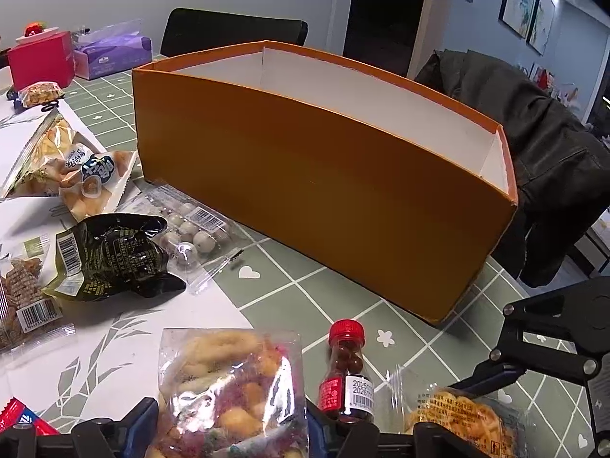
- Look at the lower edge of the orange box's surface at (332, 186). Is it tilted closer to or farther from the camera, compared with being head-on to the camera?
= farther from the camera
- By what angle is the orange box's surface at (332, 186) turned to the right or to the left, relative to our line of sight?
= 24 degrees to the left
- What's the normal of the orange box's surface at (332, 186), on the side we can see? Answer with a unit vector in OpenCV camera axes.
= [-0.45, 0.48, -0.76]
